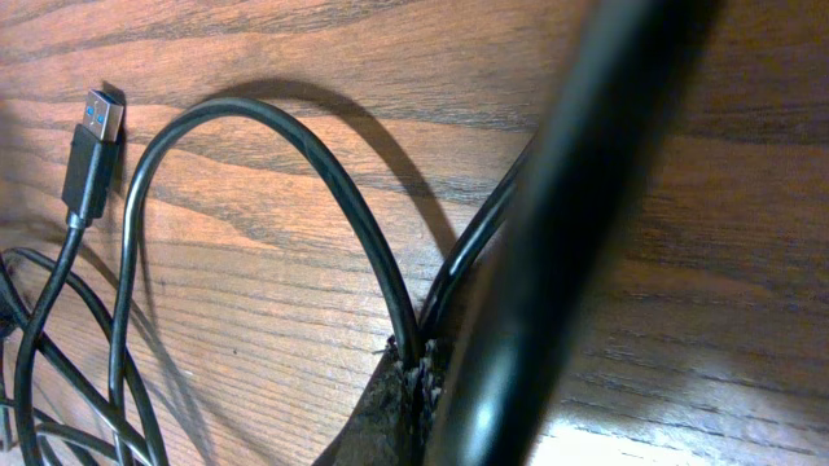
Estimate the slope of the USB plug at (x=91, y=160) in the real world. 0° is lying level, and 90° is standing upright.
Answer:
7 degrees
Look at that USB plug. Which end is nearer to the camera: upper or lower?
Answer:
upper
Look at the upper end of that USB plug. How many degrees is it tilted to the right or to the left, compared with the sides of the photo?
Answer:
right by 13 degrees
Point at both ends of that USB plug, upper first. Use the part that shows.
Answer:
(x=107, y=93) and (x=76, y=227)
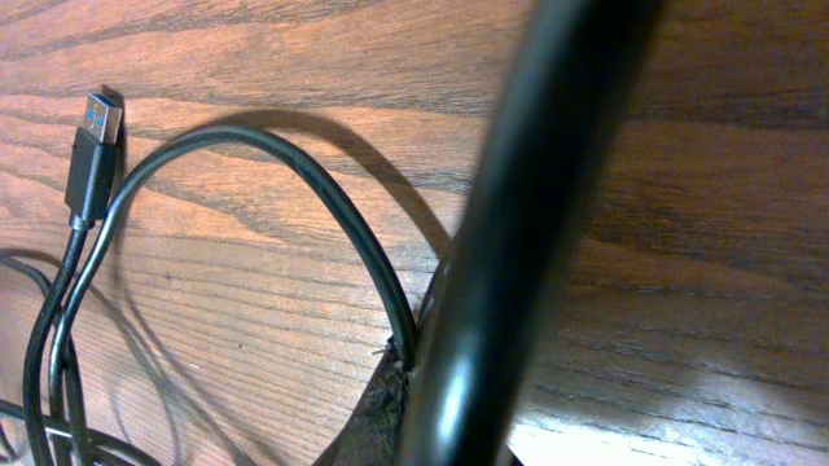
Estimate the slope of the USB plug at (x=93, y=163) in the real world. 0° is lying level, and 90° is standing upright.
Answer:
11 degrees
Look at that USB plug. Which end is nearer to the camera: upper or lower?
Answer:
upper
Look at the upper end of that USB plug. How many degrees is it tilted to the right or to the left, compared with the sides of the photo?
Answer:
right by 11 degrees
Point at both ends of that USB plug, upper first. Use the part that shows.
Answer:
(x=106, y=97) and (x=80, y=229)
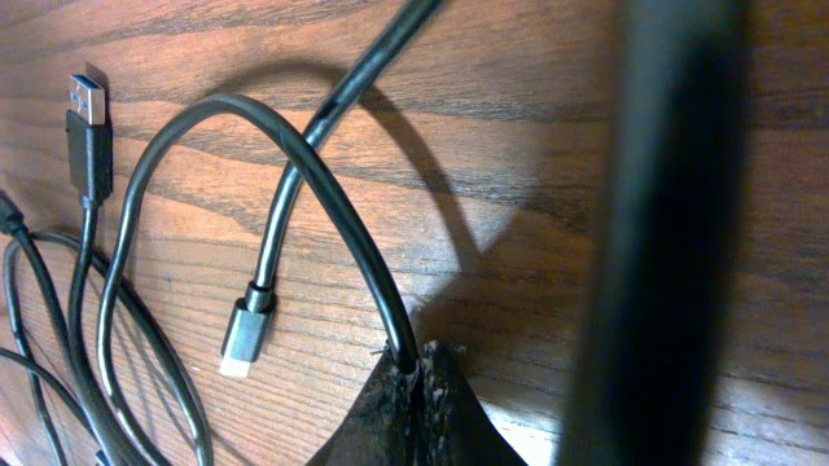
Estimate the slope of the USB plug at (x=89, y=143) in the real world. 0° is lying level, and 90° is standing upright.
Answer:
2 degrees
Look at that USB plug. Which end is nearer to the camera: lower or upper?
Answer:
upper
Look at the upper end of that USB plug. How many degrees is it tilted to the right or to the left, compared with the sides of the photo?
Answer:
left by 5 degrees
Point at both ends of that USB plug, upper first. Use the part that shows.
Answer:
(x=82, y=75) and (x=95, y=207)
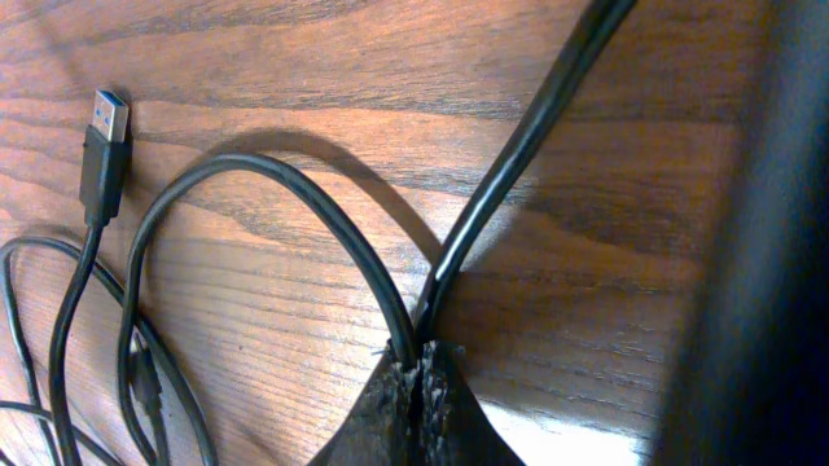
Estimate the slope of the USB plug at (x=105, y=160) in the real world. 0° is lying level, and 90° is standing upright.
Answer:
4 degrees
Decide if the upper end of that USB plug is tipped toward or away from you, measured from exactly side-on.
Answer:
toward
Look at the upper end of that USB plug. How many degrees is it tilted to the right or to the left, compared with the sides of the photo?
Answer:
right by 5 degrees
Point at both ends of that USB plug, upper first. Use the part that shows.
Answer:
(x=111, y=92) and (x=98, y=226)
